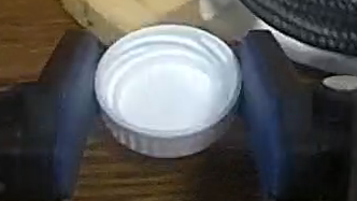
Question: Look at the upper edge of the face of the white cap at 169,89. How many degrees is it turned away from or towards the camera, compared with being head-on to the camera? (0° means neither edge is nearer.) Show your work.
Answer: Normal (right, down, forward): x=0.02, y=-0.43, z=-0.90
Result: 26 degrees away

